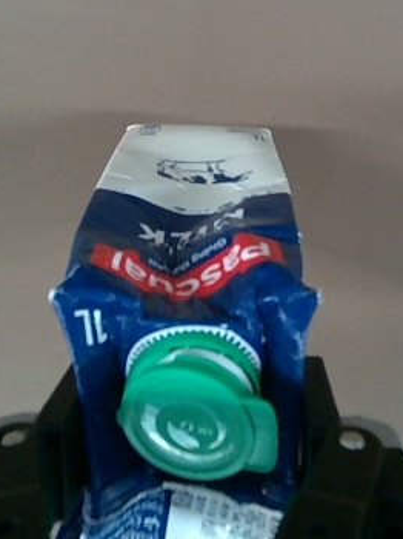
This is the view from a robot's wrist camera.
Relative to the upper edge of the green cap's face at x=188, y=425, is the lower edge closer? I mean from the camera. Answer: Nope
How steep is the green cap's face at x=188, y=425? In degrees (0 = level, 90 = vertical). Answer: 7°
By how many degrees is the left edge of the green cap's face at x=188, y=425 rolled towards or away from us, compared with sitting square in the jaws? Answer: Away from us by 7°
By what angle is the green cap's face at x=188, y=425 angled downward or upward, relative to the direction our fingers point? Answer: Downward by 9°
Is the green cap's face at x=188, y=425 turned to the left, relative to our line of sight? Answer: Yep
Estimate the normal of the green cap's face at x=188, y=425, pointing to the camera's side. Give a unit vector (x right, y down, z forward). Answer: x=-0.17, y=0.41, z=-0.89
